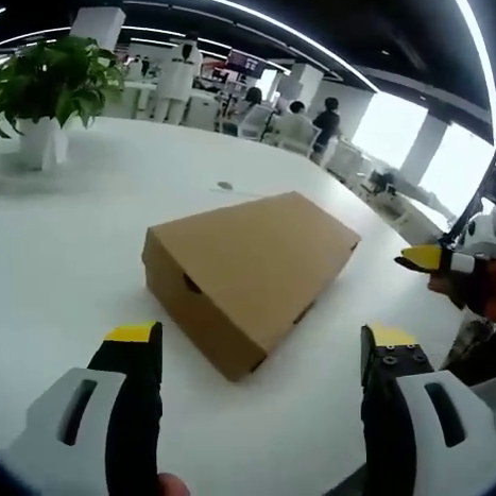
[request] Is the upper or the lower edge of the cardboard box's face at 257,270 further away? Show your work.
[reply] Normal (right, down, forward): (0.33, -0.73, -0.60)
Result: Upper.
